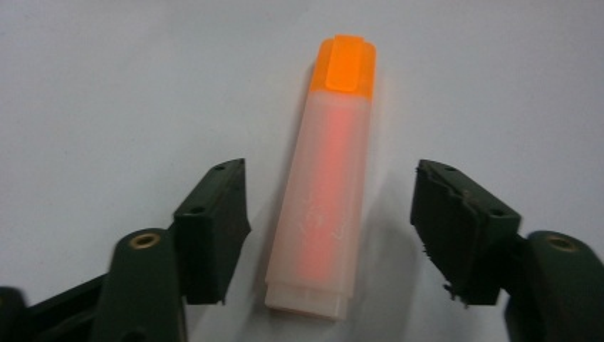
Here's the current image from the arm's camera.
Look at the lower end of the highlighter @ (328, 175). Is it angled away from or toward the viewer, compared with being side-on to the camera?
toward the viewer
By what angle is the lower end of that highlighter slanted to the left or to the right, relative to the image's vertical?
to the left by 9°
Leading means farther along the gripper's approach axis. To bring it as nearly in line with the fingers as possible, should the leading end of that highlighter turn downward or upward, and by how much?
turn it downward by 44°
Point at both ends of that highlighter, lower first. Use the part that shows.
(306, 315) and (350, 35)
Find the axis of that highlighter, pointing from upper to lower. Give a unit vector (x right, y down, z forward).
x=-0.18, y=0.86, z=-0.48
